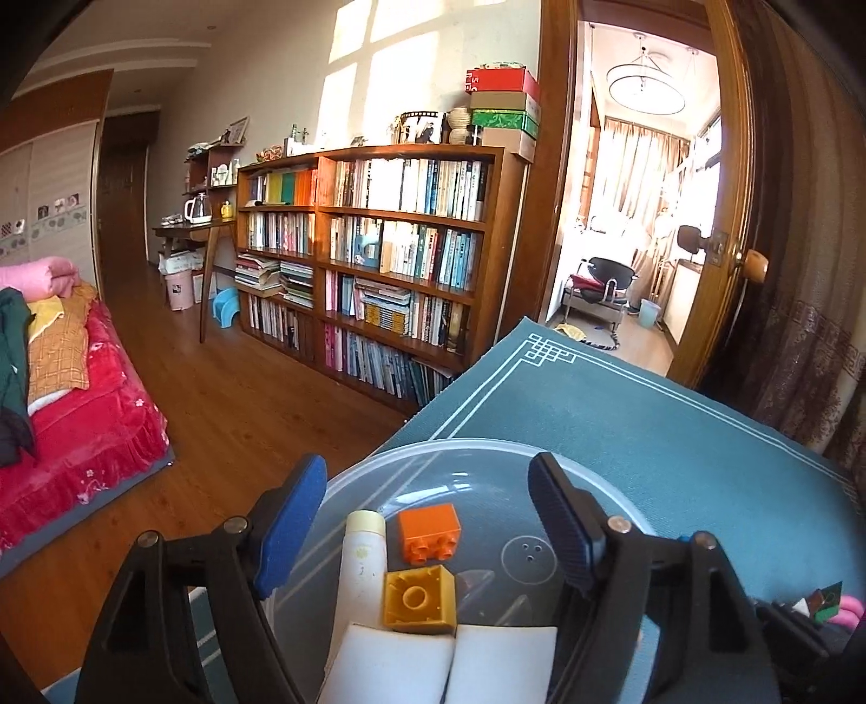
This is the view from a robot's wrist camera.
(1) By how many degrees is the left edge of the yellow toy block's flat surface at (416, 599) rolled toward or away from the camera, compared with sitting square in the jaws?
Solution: 24 degrees away from the camera
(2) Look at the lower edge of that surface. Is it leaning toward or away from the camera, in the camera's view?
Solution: toward the camera
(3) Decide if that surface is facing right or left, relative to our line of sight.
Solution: left
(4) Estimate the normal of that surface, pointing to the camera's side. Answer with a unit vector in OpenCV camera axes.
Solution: (-0.38, -0.80, -0.47)
